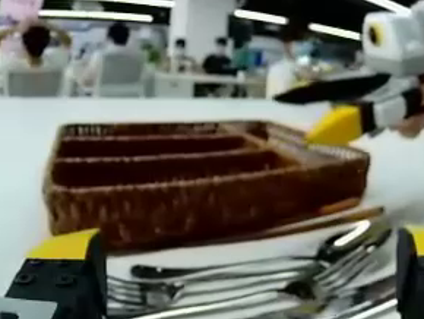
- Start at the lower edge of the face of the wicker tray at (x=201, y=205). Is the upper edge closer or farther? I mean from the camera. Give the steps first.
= Normal (right, down, forward): x=0.40, y=0.20, z=-0.90
Result: closer
